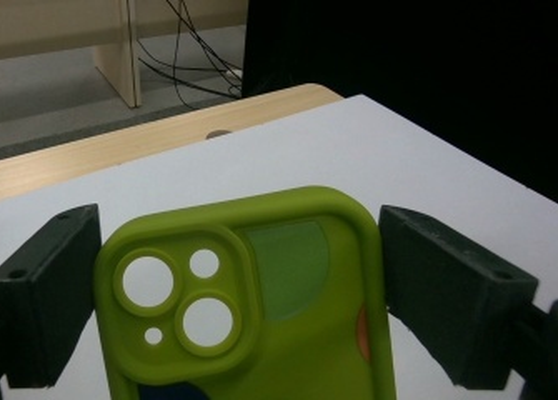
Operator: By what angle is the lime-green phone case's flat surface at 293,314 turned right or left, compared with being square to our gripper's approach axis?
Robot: left by 1°
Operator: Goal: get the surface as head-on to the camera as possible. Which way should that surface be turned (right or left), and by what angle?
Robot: turn it left by 12°
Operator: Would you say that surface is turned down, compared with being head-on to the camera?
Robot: yes
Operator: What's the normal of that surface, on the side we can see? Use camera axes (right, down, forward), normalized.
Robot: x=0.17, y=0.11, z=-0.98
